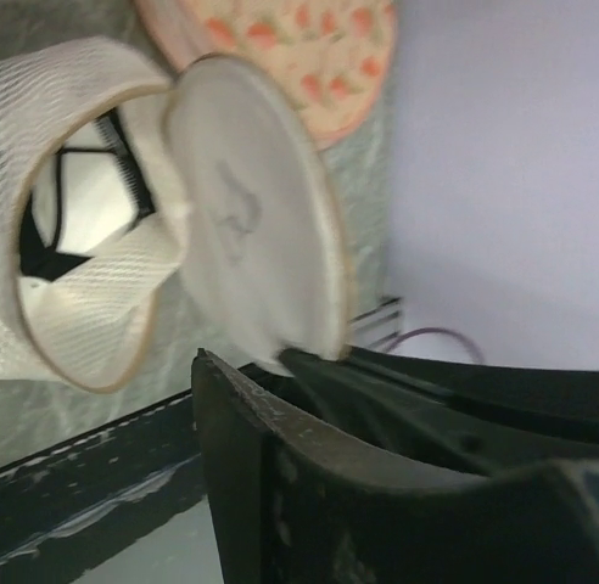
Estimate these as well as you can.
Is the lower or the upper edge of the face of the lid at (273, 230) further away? lower
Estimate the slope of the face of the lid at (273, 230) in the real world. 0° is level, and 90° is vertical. 71 degrees
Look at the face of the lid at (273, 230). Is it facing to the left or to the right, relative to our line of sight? left
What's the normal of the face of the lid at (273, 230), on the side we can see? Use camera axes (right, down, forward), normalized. (-0.76, 0.35, -0.54)
